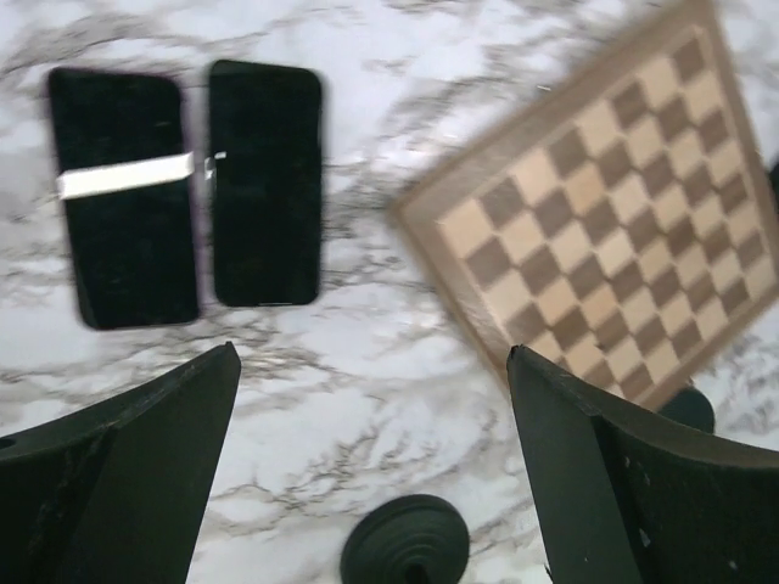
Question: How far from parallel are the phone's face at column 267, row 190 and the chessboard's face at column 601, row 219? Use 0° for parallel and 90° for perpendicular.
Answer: 1 deg

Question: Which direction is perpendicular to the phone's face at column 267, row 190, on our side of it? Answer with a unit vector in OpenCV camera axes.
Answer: x=0.31, y=0.23, z=-0.92

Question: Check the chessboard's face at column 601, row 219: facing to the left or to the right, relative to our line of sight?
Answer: right

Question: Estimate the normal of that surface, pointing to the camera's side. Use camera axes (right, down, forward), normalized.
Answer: x=0.31, y=0.21, z=-0.93

